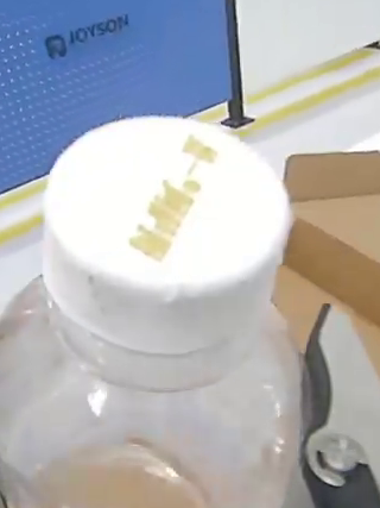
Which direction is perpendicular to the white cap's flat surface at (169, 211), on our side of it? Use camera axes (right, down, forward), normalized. x=0.13, y=-0.59, z=-0.80
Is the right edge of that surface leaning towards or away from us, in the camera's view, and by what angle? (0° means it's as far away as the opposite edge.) 7 deg away
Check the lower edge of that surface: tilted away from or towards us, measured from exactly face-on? towards
